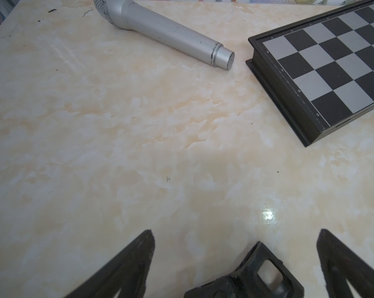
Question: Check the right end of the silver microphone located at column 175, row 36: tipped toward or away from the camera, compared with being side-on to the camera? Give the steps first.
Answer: Ends: right column 233, row 61; left column 94, row 0
Axis, left to right (right, down, forward): (0.85, 0.41, -0.32)
Result: Toward the camera

